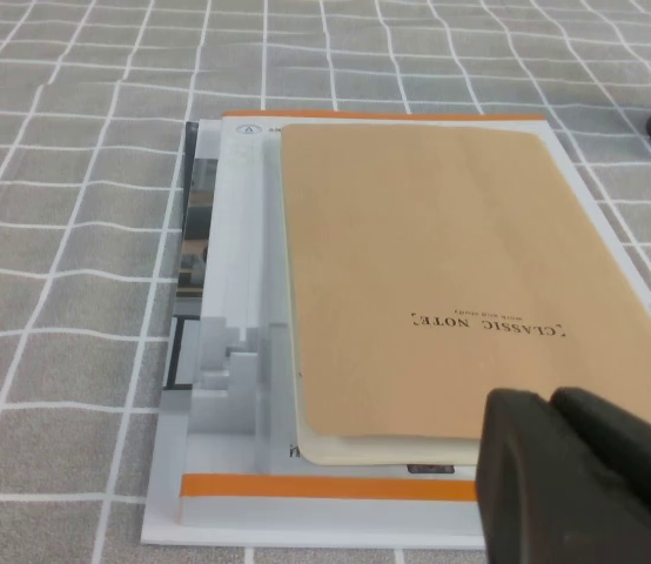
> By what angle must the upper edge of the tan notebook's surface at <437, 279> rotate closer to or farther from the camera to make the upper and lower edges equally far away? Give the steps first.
Normal (right, down, forward): (0.08, -0.78, -0.62)
Result: Turn it closer to the camera by 52°.
